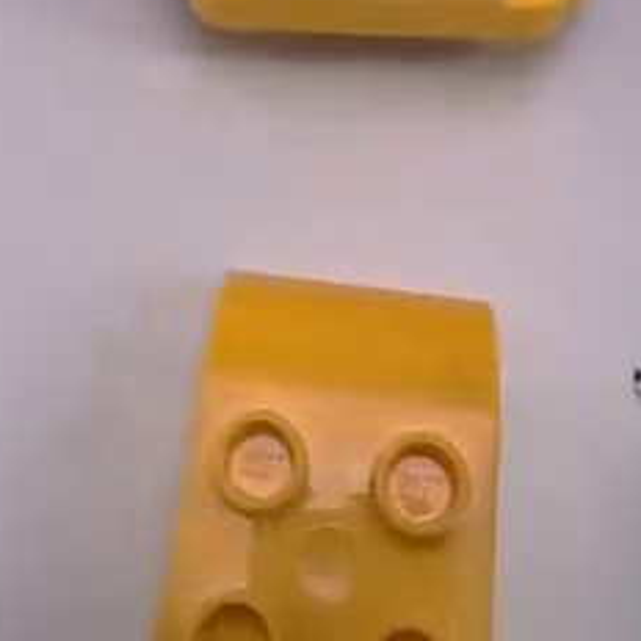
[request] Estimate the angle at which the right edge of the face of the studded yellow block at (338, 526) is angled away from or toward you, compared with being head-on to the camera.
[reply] 1° away
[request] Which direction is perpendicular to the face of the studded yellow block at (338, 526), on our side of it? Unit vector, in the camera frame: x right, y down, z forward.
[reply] x=0.01, y=-0.22, z=-0.97
